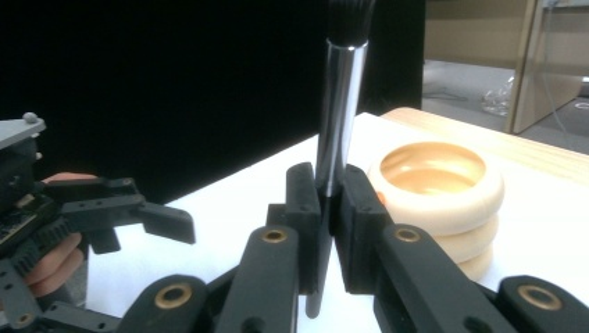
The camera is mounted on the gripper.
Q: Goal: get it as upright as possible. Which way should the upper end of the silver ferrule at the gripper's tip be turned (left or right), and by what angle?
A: Turn it 13 deg left.
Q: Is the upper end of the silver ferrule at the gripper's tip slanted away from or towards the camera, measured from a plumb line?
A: Towards.
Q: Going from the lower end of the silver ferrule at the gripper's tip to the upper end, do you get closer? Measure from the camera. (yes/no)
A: Yes.
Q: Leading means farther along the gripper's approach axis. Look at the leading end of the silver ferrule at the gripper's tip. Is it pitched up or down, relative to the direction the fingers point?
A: Down.
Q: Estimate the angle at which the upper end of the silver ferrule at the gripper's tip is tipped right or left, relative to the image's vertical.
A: 8 deg right.
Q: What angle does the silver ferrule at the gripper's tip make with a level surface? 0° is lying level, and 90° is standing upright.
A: 75 deg.
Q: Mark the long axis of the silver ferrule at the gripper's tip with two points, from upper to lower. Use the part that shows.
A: column 347, row 42 and column 327, row 196
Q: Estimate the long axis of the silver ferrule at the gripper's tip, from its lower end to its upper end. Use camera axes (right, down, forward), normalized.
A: x=0.02, y=-0.75, z=-0.66
